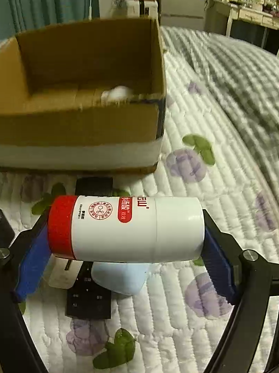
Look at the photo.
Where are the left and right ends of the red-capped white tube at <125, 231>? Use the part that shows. <47, 227> and <204, 228>
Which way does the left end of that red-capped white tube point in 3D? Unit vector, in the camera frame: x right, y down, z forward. (-1.00, 0.00, -0.05)
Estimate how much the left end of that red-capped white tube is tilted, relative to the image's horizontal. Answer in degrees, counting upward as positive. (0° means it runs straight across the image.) 0
